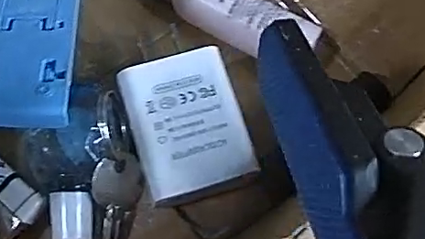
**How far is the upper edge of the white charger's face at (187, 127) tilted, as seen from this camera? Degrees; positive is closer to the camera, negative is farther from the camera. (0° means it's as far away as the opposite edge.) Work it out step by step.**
Normal (right, down, forward): (0.11, -0.30, -0.95)
Result: -17

